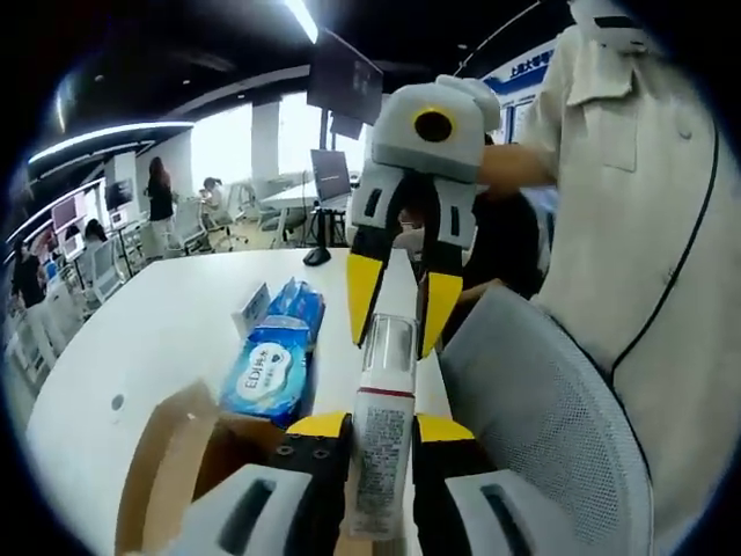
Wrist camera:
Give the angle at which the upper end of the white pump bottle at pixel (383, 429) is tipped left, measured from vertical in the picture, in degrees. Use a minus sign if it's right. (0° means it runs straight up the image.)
-6

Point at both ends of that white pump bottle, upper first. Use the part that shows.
(394, 315) and (371, 539)

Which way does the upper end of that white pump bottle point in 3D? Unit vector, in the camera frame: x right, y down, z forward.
[0.13, -0.75, 0.65]

